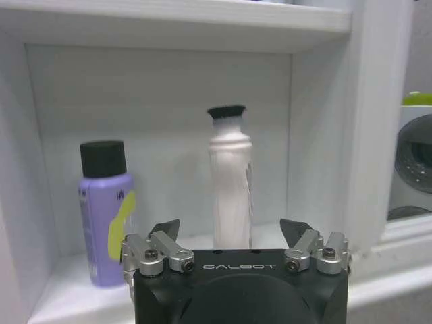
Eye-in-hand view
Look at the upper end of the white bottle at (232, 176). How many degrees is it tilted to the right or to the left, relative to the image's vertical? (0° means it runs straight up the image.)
to the left by 2°
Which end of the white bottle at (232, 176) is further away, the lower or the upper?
the lower end
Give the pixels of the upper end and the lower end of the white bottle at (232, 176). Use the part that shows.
(229, 105) and (235, 248)
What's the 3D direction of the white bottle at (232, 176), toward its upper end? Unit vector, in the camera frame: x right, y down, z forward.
(-0.05, -0.99, -0.16)
